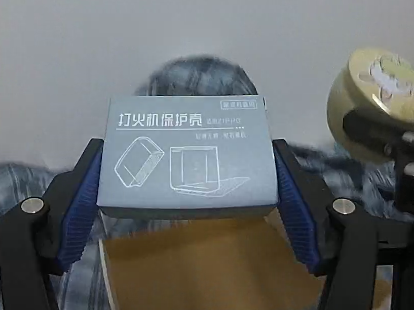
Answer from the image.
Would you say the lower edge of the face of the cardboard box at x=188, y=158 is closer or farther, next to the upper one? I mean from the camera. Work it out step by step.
Normal (right, down, forward): (0.05, -0.42, -0.91)
Result: closer
